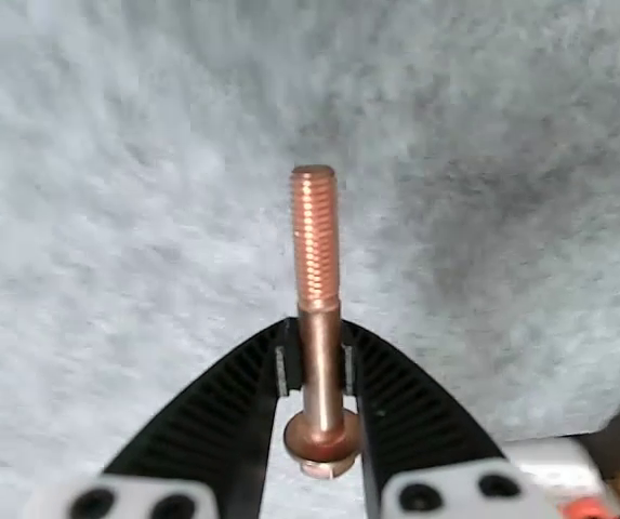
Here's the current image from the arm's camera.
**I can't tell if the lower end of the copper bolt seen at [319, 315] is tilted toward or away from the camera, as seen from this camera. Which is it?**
away

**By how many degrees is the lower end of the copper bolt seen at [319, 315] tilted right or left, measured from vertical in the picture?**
2 degrees right

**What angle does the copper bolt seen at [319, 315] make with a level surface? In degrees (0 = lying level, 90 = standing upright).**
12 degrees

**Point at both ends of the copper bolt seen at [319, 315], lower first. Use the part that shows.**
[326, 478] and [313, 165]

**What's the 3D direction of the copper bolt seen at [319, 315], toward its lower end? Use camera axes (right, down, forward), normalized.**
x=0.04, y=0.95, z=0.32

